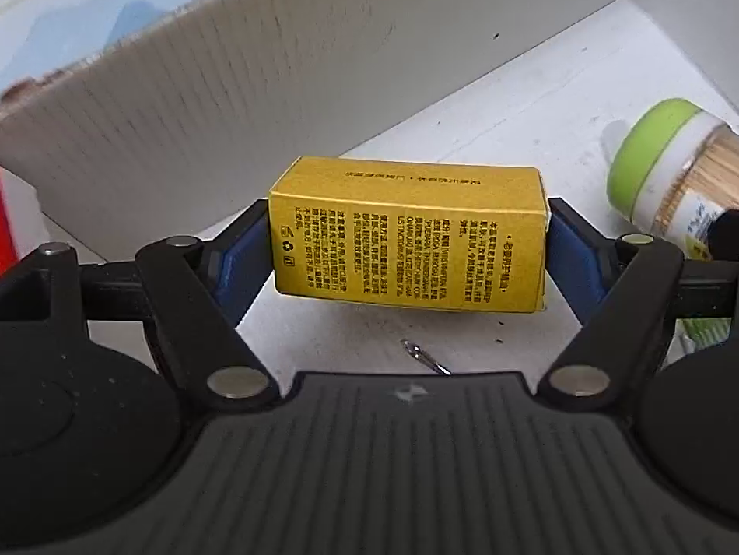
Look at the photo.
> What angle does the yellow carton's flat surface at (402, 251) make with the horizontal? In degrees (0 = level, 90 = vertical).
45°
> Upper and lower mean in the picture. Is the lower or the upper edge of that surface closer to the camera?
upper
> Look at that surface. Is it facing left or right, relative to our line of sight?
left
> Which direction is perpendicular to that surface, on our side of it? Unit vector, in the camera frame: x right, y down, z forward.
[-0.19, 0.50, -0.85]
